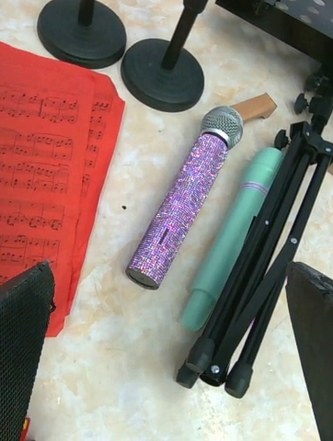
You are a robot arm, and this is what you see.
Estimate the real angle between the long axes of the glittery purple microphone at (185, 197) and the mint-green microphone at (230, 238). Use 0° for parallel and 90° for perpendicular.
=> 3 degrees.
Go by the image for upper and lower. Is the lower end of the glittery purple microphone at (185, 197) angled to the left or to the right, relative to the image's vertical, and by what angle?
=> 27 degrees left.
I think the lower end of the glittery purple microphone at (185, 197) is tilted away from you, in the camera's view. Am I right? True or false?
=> False.
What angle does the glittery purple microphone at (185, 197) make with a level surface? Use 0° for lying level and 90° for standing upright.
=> 3 degrees.
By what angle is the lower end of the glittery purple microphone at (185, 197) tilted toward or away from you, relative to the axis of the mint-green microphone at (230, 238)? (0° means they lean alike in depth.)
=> 2 degrees toward.
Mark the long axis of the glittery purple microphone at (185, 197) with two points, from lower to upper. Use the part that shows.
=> (140, 285) and (231, 107)
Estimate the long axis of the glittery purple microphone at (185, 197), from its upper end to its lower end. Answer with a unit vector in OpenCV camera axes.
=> x=-0.41, y=0.79, z=-0.45
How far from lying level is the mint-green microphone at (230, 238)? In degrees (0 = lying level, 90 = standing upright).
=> 4 degrees.
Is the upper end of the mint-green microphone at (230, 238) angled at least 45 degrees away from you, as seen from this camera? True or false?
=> False.
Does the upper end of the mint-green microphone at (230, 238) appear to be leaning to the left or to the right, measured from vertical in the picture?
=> Right.
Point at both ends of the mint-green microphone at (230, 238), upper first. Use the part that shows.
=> (272, 147) and (188, 328)
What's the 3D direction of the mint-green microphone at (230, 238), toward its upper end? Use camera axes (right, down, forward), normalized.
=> x=0.44, y=-0.79, z=0.42
